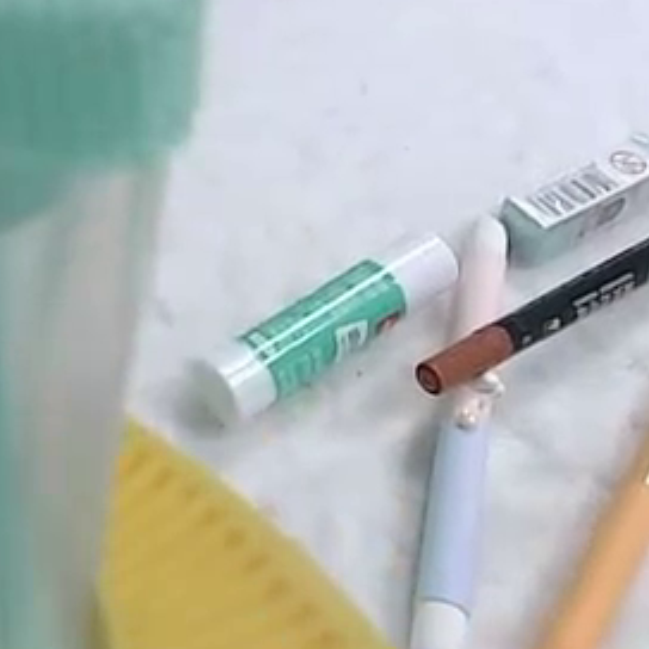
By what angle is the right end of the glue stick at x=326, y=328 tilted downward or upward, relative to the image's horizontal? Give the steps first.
Ends: right x=450, y=248; left x=207, y=405
Result: up by 33°
